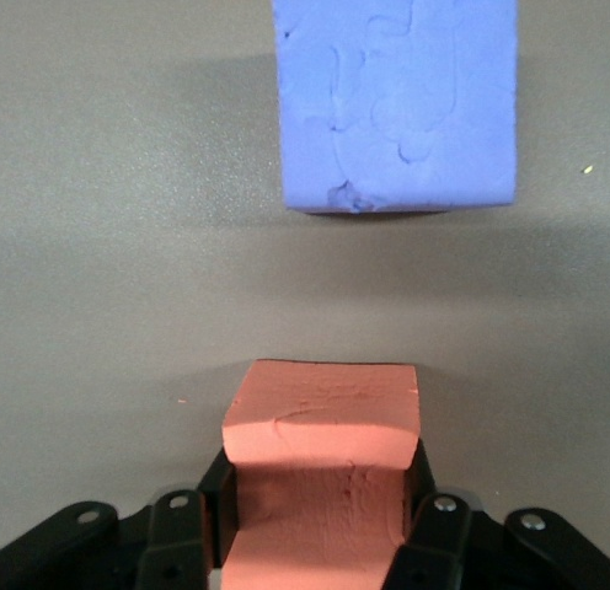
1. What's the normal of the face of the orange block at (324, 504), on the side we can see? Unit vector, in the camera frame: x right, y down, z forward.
x=-0.11, y=0.13, z=-0.99
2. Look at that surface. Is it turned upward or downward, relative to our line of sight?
Down
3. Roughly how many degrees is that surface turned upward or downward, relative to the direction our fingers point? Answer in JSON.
{"direction": "down", "degrees": 3}
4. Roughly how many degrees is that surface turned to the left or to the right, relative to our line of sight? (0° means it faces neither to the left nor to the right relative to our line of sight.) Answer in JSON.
{"direction": "left", "degrees": 4}
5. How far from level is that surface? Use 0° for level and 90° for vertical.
2 degrees
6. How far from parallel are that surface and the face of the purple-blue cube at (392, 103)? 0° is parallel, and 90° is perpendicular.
2 degrees
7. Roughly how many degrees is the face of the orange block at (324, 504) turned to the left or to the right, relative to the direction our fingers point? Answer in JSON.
{"direction": "none", "degrees": 0}
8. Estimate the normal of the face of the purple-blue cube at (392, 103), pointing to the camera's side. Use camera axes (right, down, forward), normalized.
x=-0.09, y=0.15, z=-0.98
